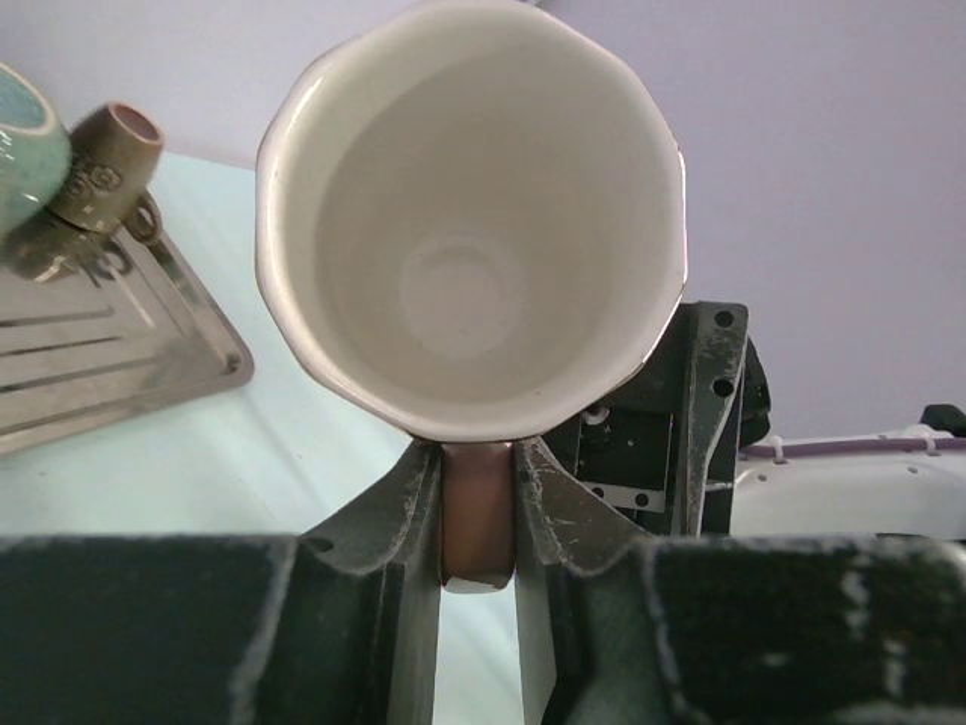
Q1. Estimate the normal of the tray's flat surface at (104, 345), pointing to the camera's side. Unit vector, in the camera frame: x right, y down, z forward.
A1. x=0.73, y=-0.59, z=-0.34

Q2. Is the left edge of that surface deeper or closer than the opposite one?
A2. Closer

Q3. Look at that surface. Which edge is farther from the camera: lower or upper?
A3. Upper

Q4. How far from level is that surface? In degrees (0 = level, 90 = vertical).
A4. 1 deg

